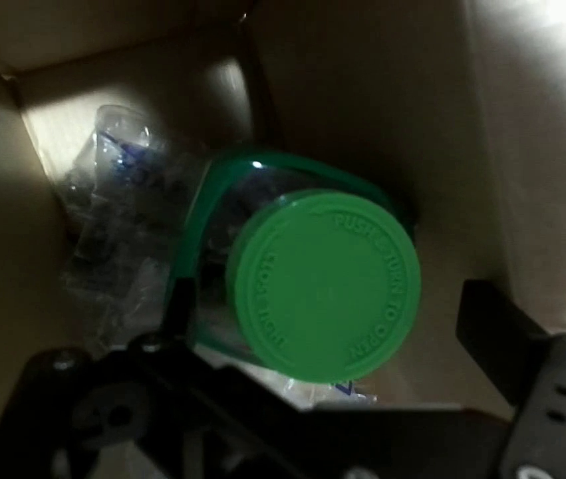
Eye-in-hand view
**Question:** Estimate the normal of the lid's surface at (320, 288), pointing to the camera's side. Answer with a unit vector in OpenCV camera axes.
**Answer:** (0.21, 0.19, -0.96)

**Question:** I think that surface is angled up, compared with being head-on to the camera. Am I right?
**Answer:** nope

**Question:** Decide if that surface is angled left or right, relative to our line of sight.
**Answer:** right

